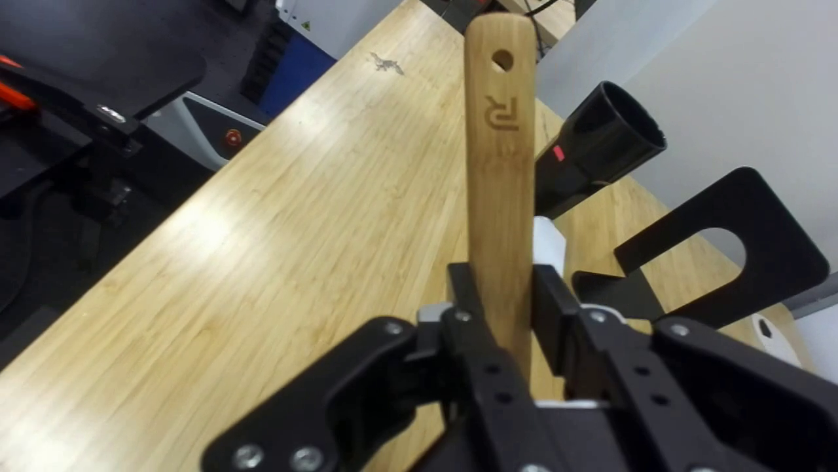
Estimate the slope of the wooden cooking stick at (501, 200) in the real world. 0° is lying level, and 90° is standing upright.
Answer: 36 degrees
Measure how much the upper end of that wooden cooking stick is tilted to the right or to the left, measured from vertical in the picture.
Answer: 2 degrees left
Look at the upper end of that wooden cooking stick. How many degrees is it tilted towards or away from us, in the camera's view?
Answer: 5 degrees towards
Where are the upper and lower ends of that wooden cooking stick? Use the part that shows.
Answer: (495, 13) and (508, 378)
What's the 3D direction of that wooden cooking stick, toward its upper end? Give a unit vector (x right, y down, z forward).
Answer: [-0.06, -0.99, -0.14]
